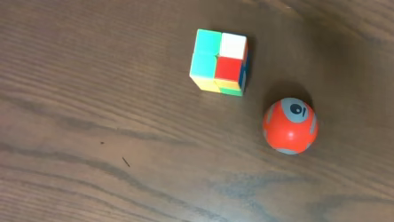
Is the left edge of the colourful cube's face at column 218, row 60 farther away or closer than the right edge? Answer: farther away
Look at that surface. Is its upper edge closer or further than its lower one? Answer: further
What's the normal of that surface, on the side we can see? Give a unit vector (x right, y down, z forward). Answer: [-0.22, -0.20, -0.96]
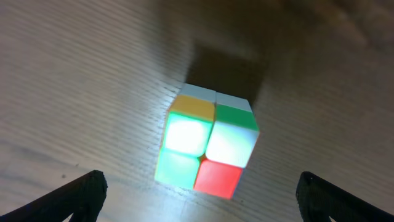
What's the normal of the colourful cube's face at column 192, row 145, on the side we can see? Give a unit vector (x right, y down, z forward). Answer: [-0.06, 0.41, -0.91]
